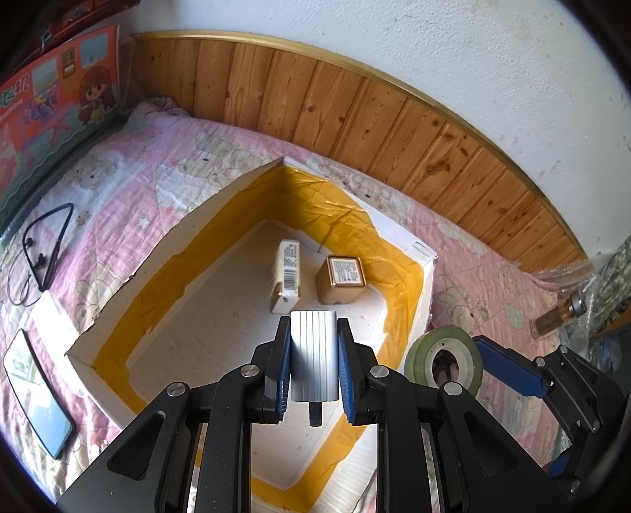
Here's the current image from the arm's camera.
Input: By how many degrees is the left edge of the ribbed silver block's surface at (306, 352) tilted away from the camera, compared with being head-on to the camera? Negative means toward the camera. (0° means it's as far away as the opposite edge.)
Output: 5
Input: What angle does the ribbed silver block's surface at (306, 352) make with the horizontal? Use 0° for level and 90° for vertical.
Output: 26°
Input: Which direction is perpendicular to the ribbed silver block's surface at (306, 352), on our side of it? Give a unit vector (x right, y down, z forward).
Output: x=-0.04, y=-0.30, z=-0.95
